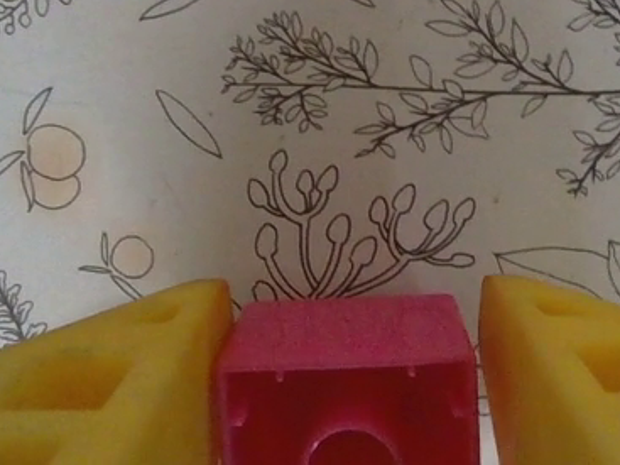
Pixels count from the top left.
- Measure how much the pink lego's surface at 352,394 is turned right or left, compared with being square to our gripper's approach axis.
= left by 1°
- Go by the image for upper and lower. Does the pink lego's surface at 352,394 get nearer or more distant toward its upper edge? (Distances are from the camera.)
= nearer
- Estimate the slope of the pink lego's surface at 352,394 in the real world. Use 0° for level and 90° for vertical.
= 1°
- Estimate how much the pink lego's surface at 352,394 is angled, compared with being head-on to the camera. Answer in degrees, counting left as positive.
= 1
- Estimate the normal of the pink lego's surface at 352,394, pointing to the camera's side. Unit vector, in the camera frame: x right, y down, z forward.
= x=-0.07, y=0.29, z=-0.95
